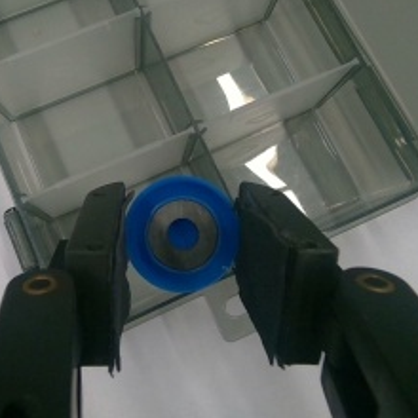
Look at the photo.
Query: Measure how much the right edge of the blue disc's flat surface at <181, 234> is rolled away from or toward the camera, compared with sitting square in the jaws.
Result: toward the camera by 3 deg
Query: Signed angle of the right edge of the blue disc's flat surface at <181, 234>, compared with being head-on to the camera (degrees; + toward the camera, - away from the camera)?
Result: -3
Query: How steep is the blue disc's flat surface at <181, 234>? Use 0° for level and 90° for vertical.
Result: 16 deg
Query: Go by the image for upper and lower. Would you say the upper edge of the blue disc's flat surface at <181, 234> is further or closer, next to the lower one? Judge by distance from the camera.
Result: closer
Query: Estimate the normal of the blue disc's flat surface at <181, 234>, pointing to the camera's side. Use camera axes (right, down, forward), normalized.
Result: (0.11, 0.12, -0.99)
